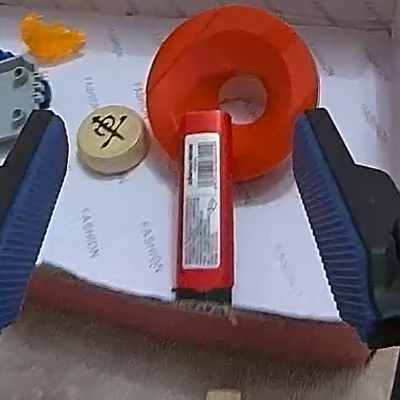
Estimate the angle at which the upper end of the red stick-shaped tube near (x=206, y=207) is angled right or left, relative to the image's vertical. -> 0°
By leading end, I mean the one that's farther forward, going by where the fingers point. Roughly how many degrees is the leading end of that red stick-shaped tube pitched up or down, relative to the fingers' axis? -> up by 40°
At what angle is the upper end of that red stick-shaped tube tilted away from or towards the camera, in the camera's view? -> away from the camera by 12°
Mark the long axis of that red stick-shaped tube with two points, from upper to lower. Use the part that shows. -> (x=206, y=110) and (x=206, y=302)
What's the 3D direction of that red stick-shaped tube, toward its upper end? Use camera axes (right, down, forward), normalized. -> [0.00, -0.98, 0.21]
